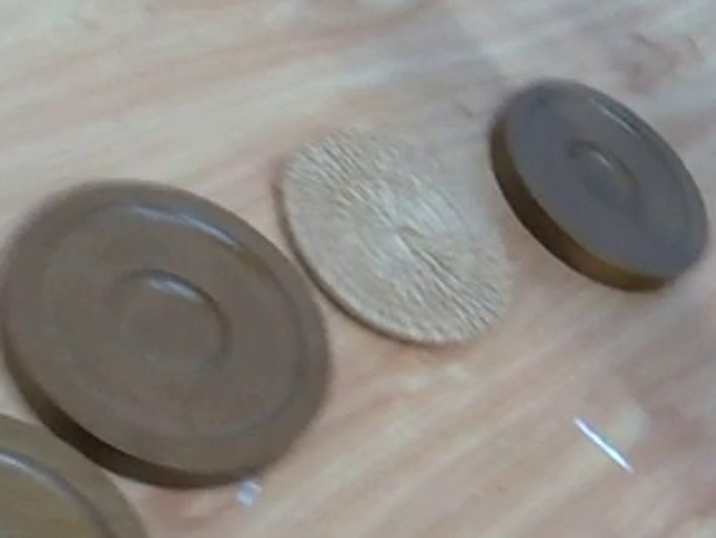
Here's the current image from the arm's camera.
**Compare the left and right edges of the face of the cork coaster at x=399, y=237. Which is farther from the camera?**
Right.

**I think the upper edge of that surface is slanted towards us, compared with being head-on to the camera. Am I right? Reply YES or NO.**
NO

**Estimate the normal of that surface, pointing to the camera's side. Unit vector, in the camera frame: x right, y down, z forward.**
(0.45, -0.63, -0.64)

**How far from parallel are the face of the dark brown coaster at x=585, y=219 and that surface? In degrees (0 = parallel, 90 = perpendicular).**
3°.

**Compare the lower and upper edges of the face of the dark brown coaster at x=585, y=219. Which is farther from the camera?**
Upper.

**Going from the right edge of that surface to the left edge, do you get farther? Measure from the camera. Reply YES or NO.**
NO

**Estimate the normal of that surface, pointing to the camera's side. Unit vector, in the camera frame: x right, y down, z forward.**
(0.48, -0.60, -0.64)

